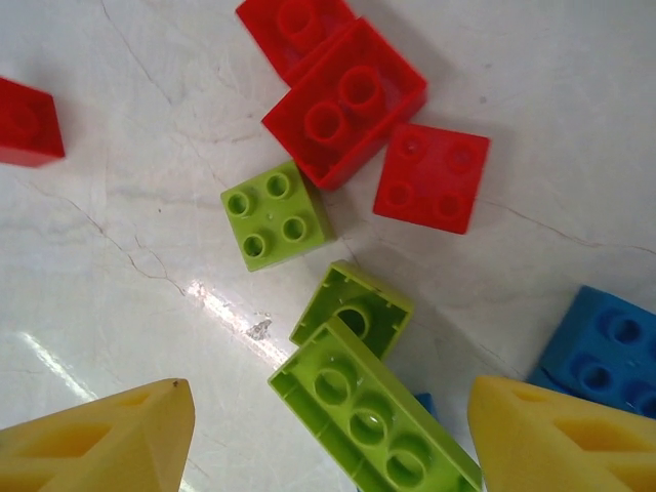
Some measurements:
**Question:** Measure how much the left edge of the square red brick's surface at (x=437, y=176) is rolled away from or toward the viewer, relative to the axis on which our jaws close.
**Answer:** 14 degrees away

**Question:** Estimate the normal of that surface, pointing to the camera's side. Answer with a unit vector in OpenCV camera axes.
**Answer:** (-0.25, 0.05, -0.97)

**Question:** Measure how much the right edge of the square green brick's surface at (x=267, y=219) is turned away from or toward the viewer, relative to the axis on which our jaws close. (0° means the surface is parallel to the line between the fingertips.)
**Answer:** 13 degrees toward

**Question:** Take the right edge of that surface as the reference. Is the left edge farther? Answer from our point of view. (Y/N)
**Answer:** Y

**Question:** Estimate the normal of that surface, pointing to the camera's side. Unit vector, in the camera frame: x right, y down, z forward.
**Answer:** (-0.22, 0.04, -0.97)

